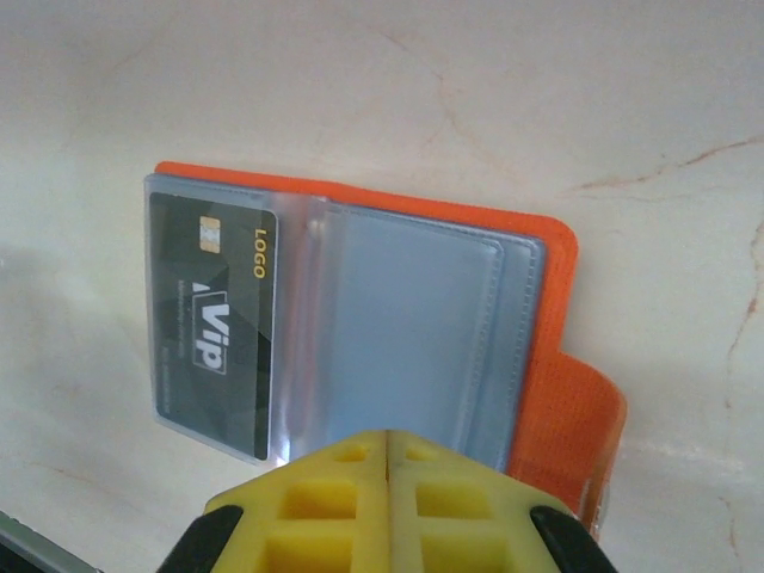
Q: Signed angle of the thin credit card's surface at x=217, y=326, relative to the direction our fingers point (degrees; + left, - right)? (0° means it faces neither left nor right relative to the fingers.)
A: 27
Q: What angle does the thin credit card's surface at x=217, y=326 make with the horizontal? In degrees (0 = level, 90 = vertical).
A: 1°
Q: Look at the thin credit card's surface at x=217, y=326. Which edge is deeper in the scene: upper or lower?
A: the lower edge
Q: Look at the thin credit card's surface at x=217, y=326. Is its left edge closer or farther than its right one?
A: farther
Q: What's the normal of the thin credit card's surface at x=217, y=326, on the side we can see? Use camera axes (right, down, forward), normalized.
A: (-0.45, 0.21, -0.87)
